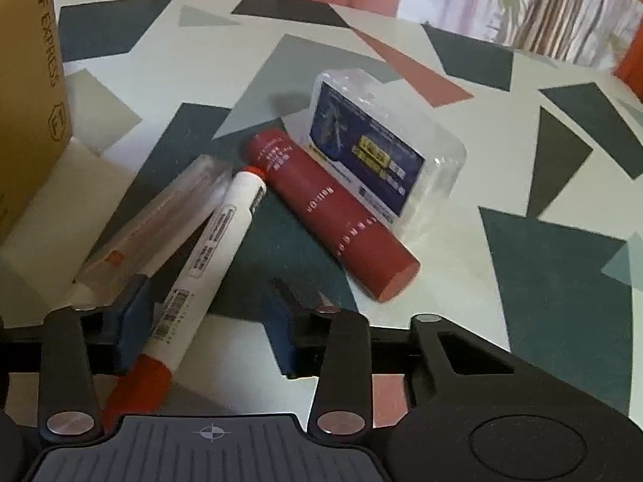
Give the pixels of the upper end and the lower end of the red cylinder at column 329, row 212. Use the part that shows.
column 255, row 135 and column 401, row 291

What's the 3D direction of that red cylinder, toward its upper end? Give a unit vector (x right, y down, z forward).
x=-0.61, y=-0.69, z=0.40

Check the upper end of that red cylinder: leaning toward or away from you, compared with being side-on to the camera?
Away from me

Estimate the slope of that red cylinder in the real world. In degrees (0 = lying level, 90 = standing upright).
2°

